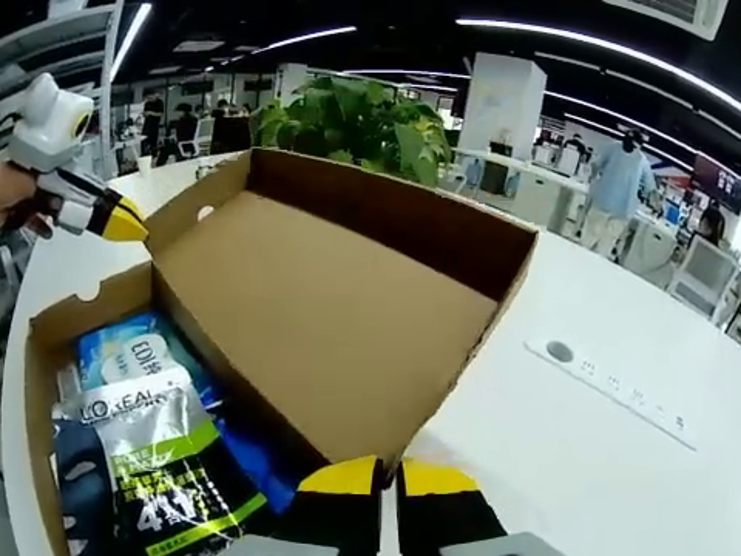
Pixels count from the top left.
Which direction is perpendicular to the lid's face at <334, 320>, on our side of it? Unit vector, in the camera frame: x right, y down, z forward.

(-0.12, -0.69, -0.71)

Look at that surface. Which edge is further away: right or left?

left

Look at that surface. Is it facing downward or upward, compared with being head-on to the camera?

up

